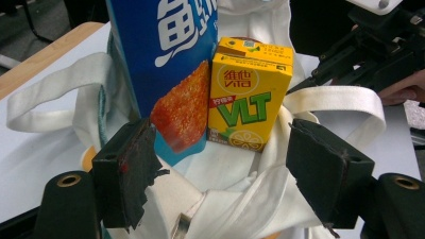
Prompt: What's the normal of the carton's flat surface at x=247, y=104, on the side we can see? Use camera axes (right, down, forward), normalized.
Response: x=-0.22, y=0.70, z=-0.68

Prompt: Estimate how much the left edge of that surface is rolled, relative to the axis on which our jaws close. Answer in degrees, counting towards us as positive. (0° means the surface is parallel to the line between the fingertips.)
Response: -15

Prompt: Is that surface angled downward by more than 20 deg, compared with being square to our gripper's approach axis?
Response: yes

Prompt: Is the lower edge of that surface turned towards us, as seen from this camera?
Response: no

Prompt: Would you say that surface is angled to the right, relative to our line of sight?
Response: no

